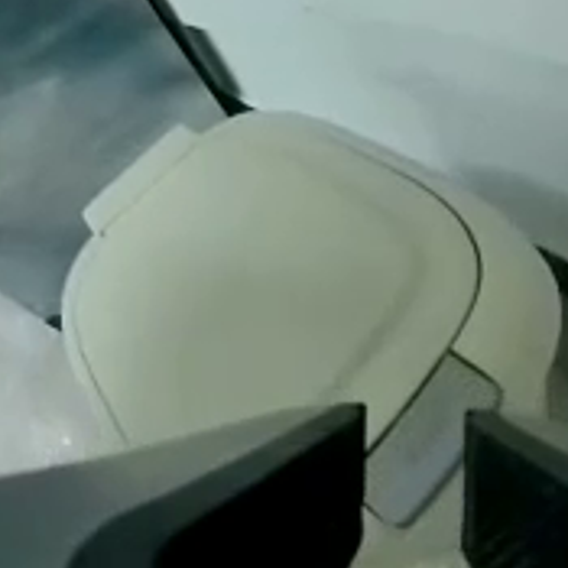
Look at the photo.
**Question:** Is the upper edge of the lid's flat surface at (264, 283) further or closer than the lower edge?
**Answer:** Further

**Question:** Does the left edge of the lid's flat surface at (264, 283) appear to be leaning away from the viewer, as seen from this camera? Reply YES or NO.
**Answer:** YES

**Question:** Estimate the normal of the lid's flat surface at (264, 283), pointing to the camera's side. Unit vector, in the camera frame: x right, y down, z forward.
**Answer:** x=-0.49, y=-0.45, z=-0.74

